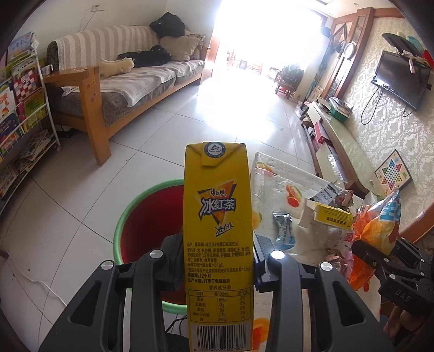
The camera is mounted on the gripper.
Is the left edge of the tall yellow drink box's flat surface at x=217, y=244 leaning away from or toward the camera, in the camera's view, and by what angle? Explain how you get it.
Normal (right, down, forward): (0.02, -0.34, -0.94)
Result: 1 deg toward

